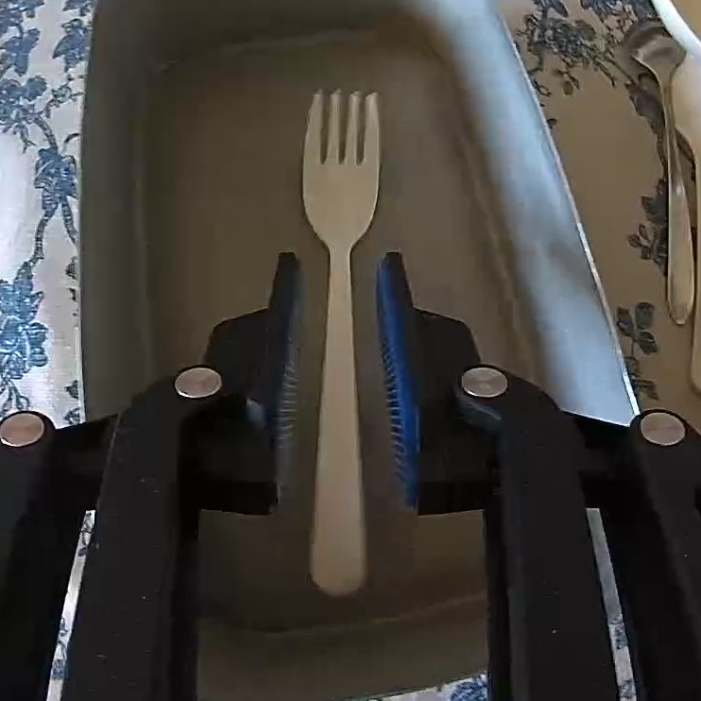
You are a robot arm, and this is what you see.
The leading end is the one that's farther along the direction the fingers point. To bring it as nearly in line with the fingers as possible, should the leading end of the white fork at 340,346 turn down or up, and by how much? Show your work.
Ends: upper 342,92; lower 338,595
Axis, lower to upper (right, down, forward): (0.00, -0.99, 0.14)
Fingers: (-0.02, -0.61, 0.79)
Result: Turn it down by 45°.
